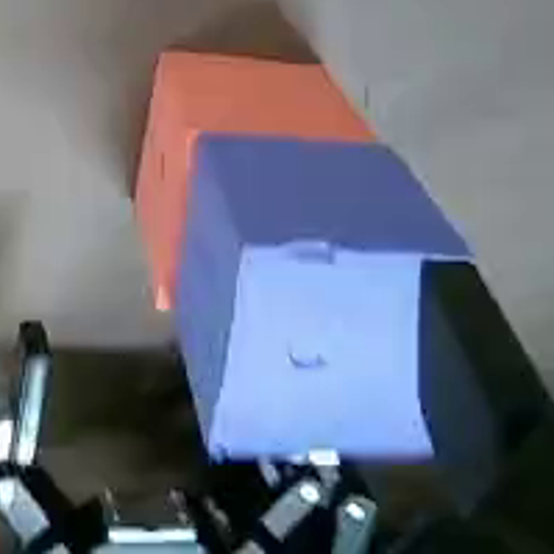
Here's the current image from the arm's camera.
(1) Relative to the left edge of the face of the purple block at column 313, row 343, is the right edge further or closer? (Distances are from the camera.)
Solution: further
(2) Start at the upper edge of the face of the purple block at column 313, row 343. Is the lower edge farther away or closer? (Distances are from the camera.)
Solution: farther away
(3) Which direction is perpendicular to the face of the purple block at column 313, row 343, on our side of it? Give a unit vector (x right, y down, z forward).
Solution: (0.24, 0.51, -0.83)
